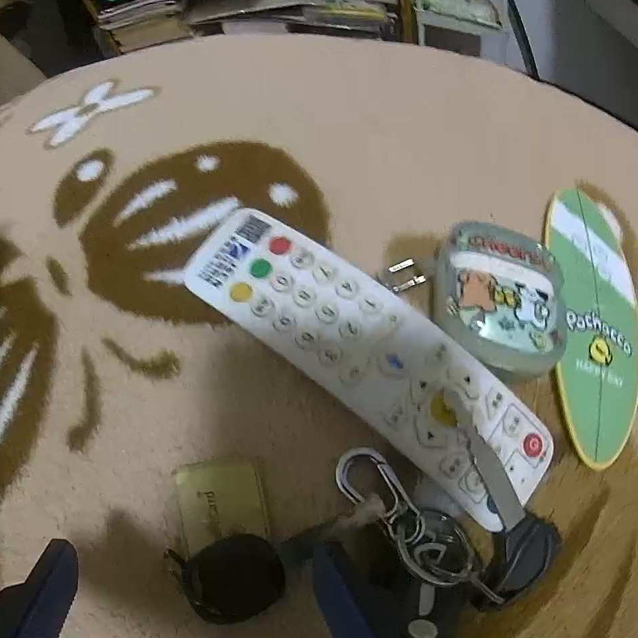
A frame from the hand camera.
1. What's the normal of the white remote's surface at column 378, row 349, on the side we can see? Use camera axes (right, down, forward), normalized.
[-0.01, -0.36, -0.93]
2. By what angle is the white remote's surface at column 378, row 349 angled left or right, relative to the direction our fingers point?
19 deg left
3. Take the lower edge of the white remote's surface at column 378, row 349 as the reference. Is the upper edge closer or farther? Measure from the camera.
Farther
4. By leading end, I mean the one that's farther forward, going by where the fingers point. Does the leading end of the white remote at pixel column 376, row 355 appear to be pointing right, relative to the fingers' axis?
No
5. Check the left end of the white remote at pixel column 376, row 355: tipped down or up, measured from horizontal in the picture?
Up
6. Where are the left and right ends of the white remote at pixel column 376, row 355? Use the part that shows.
column 201, row 239 and column 531, row 494
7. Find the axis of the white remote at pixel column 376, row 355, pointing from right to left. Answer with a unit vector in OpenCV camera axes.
[-0.80, -0.56, 0.22]
